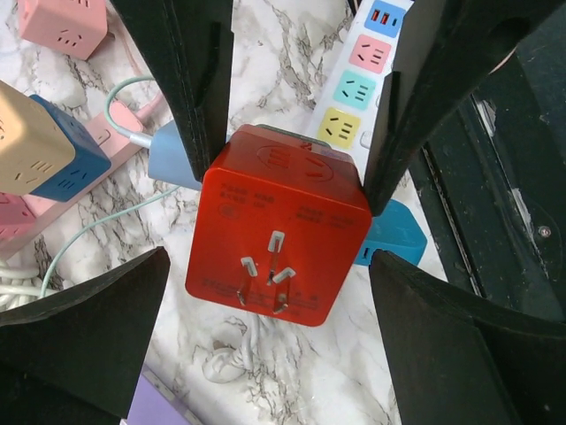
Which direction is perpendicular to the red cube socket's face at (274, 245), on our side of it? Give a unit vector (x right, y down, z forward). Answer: x=-0.06, y=0.45, z=-0.89
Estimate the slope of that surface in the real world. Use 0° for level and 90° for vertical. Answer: 36°
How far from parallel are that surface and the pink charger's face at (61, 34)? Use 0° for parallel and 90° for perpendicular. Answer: 53°
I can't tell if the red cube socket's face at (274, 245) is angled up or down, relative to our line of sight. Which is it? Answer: Down
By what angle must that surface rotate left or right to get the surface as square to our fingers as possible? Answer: Turn it right by 4°
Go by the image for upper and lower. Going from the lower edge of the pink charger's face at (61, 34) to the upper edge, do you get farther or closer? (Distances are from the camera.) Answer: Closer
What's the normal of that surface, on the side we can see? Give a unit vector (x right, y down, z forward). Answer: x=0.21, y=0.95, z=-0.21
